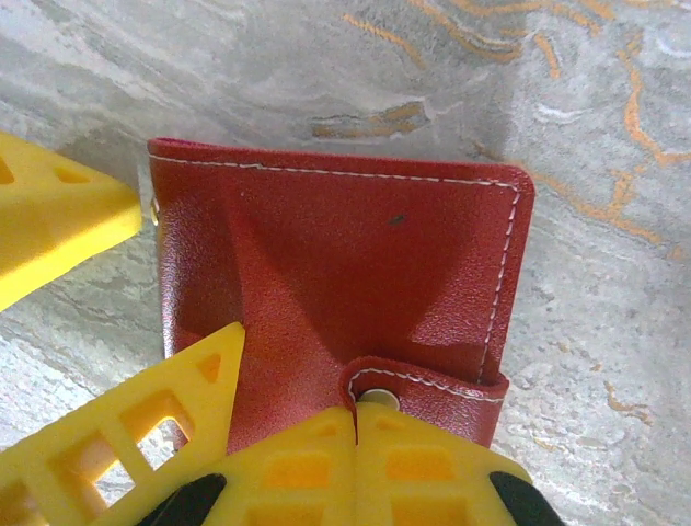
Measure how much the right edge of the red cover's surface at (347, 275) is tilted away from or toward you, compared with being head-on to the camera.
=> 14° toward
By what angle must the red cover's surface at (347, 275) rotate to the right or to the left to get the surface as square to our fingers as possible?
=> Turn it 13° right
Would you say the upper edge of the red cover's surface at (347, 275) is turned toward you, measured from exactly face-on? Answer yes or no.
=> Yes
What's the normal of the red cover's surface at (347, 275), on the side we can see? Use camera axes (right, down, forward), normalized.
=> (-0.23, 0.33, -0.91)
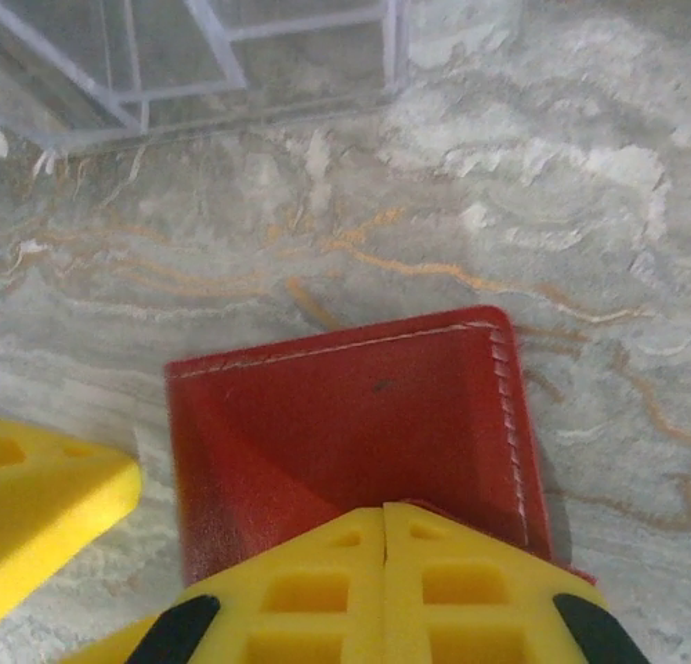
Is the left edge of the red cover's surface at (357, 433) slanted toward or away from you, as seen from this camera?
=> Away
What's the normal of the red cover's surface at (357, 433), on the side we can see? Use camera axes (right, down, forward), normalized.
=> (-0.39, 0.00, -0.92)
